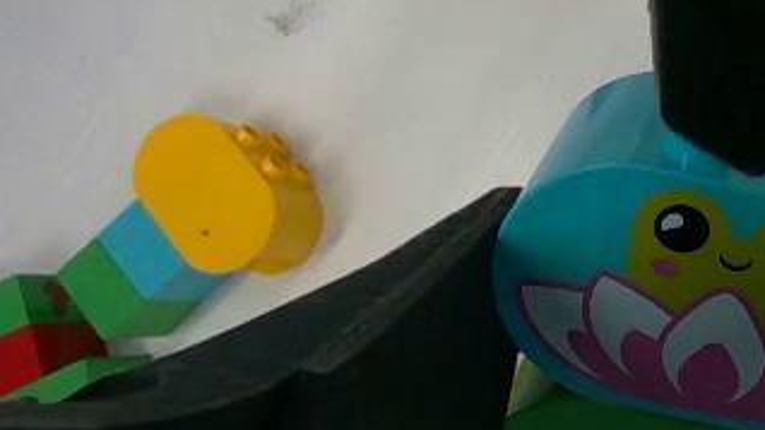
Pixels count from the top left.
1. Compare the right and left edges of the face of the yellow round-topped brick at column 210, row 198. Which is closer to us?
the right edge
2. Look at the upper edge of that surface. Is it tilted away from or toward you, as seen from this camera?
away from me
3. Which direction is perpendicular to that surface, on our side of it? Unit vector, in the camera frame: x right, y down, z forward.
[-0.44, -0.09, -0.89]
